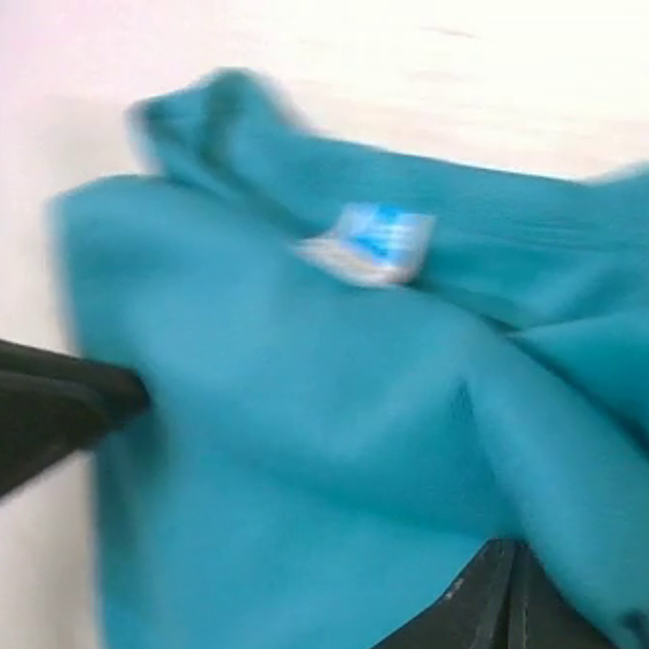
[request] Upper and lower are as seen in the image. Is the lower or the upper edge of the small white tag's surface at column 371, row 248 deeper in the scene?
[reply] the upper edge
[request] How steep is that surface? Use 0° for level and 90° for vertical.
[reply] 13 degrees
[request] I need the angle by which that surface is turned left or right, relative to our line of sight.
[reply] left by 52 degrees
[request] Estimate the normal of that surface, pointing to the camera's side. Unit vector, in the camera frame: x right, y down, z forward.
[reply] x=-0.79, y=-0.20, z=-0.58
